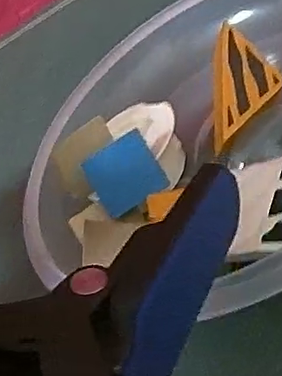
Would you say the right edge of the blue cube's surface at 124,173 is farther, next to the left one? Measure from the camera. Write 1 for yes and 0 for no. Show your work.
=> Normal (right, down, forward): [-0.17, -0.07, -0.98]
Result: 0
